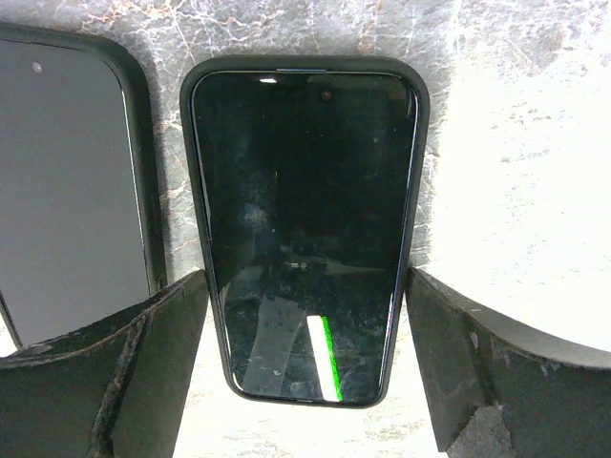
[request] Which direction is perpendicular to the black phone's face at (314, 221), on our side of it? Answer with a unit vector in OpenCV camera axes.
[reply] x=-0.09, y=0.48, z=-0.87
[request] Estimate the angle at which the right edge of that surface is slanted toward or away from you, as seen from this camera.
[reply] 5° toward me
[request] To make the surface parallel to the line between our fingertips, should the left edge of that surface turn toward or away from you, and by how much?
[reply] Turn it 5° toward me
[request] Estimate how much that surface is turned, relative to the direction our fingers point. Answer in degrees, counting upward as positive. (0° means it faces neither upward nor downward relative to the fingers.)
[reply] 21
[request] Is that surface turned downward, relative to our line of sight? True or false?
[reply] True
